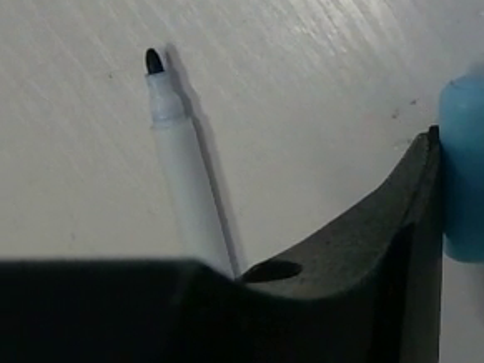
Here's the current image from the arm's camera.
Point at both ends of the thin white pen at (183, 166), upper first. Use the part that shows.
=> (150, 49) and (216, 283)
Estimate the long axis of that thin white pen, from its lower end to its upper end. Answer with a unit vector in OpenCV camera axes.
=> x=-0.25, y=-0.92, z=-0.31
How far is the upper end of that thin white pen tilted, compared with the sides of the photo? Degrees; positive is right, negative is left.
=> -16
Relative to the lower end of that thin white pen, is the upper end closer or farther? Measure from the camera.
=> Closer.
